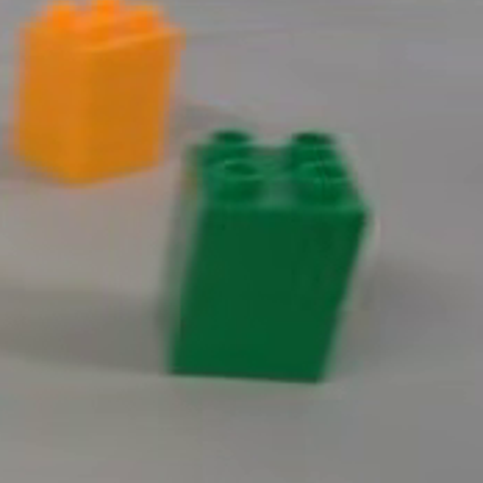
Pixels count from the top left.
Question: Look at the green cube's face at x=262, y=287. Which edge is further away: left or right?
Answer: Right

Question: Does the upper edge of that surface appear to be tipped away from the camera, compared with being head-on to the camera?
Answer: No

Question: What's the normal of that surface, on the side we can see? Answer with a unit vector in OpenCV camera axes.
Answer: x=0.16, y=0.25, z=-0.96

